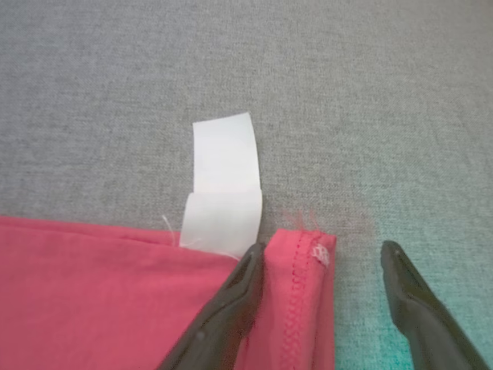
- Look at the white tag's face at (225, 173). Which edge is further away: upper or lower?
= Upper
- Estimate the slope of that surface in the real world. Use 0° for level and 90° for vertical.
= 2°
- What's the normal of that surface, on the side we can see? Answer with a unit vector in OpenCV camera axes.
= x=-0.06, y=-0.53, z=-0.85
